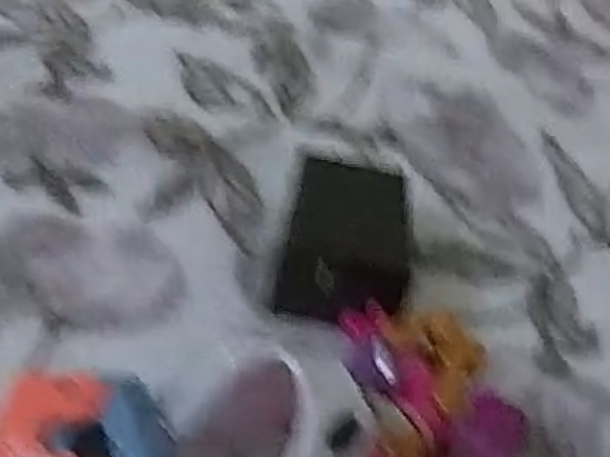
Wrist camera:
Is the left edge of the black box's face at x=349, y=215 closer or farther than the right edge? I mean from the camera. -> closer
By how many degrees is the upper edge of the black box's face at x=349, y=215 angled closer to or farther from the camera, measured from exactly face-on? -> farther by 48°
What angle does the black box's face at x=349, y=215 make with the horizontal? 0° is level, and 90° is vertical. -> 5°
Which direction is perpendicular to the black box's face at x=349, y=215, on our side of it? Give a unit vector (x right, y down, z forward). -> [0.16, -0.71, -0.68]
